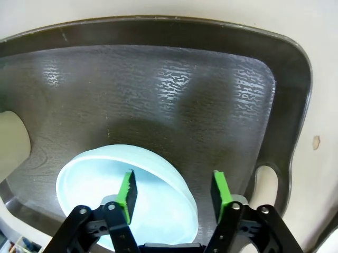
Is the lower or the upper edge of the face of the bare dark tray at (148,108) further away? lower
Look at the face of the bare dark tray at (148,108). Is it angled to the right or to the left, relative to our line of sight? left
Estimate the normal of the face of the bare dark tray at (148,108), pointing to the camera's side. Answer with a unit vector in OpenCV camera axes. [-0.14, 0.39, -0.91]
